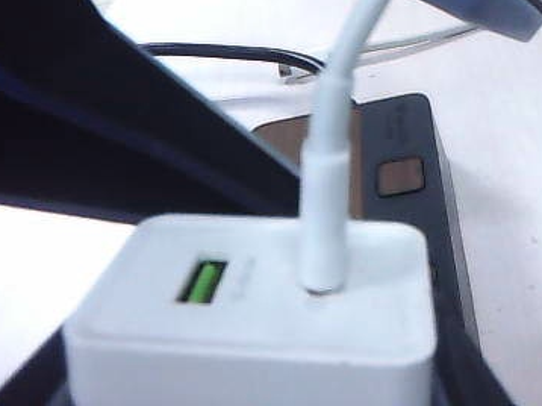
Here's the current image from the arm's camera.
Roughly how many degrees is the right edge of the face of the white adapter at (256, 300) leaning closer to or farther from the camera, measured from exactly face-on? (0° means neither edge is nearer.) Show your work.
Normal (right, down, forward): (-0.03, -0.84, -0.54)
Result: Closer by 4 deg

